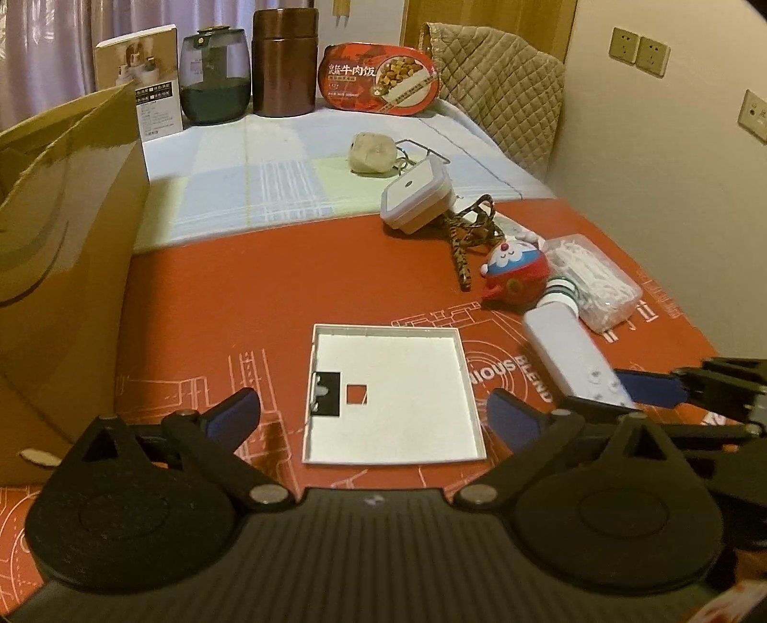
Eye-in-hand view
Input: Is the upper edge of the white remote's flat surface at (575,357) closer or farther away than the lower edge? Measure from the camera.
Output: farther away
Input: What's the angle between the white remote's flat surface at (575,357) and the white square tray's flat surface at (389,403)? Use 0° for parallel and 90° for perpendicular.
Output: 8°
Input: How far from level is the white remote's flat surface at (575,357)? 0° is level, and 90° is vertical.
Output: 8°
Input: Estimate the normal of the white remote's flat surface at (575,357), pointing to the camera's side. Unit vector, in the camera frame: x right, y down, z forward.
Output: (-0.02, -0.64, -0.77)
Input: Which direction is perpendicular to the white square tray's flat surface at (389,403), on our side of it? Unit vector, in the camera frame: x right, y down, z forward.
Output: (0.10, -0.70, -0.71)
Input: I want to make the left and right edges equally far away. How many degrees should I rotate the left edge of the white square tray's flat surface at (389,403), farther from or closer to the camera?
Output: turn it 8° farther from the camera
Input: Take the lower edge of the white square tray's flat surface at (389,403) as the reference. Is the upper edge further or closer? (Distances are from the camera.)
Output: further
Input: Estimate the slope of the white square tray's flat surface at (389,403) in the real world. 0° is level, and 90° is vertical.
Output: 1°
